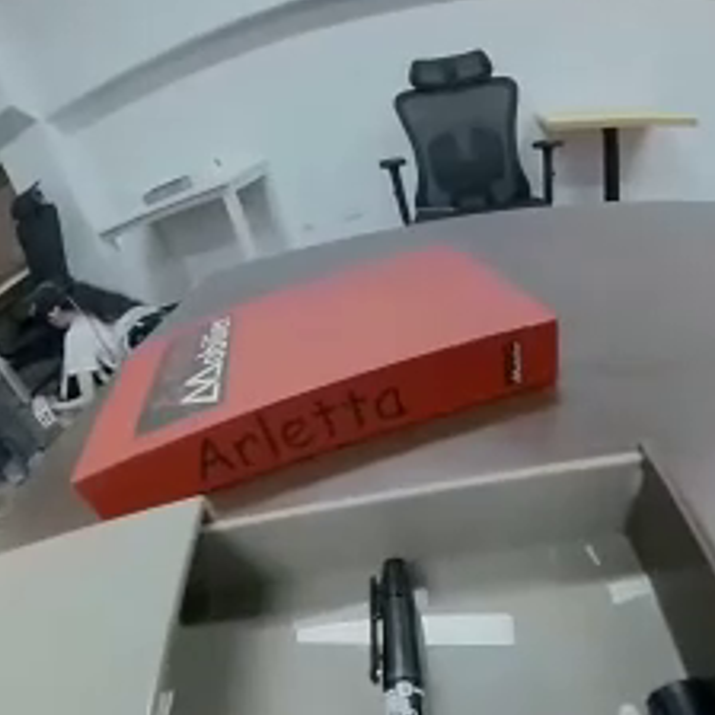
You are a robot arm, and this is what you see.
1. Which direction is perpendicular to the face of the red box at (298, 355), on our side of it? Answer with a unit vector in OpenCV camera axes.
(-0.25, -0.87, -0.42)
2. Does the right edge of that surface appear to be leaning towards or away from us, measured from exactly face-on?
towards
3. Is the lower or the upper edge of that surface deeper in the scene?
the upper edge
